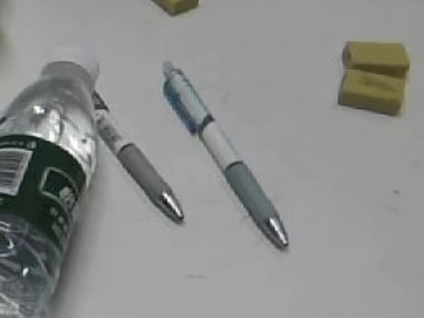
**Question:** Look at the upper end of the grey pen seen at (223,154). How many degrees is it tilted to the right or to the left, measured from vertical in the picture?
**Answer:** 34° left

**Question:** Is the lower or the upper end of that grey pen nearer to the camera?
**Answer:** Lower

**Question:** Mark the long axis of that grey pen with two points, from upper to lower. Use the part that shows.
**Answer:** (162,64) and (287,247)

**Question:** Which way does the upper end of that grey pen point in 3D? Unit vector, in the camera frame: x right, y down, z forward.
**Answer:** x=-0.44, y=-0.71, z=0.56

